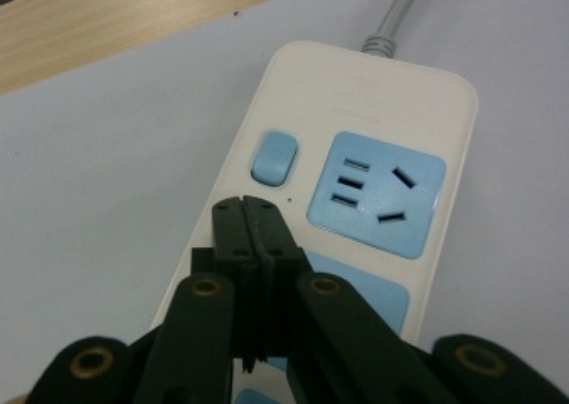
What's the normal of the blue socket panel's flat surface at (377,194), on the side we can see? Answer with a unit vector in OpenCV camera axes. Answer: (0.02, -0.32, -0.95)
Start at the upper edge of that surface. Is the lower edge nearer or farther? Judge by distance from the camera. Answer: Nearer.
